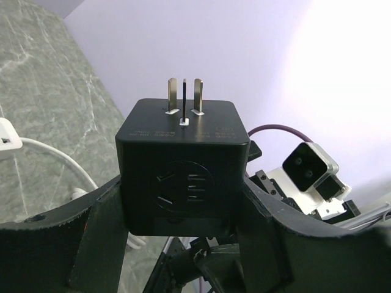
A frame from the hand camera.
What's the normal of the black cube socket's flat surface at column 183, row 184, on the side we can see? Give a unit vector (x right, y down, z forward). (-0.01, 0.44, -0.90)
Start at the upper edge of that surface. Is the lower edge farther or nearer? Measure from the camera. farther
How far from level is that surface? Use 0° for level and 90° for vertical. 88 degrees
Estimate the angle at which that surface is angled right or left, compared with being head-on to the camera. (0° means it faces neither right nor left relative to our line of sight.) left by 4 degrees
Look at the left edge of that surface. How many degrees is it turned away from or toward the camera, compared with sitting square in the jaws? 0 degrees
